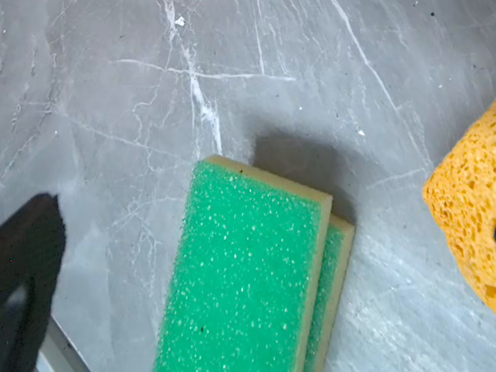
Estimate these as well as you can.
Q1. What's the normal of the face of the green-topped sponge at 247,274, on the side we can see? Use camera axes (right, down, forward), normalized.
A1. (-0.45, 0.15, -0.88)

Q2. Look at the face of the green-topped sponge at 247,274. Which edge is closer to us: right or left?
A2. right

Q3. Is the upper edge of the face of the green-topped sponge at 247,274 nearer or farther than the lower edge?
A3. nearer

